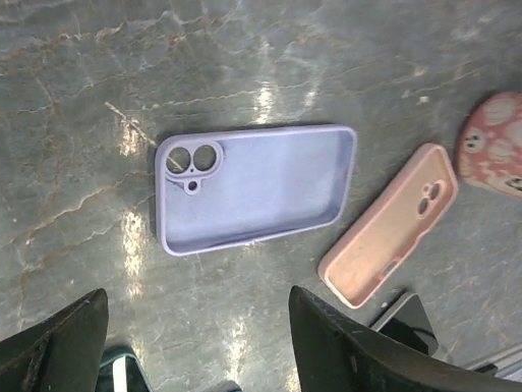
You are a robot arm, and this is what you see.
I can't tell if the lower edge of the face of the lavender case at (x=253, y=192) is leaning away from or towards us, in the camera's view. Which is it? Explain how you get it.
Normal (right, down, forward): x=0.55, y=0.33, z=-0.77
Result: away
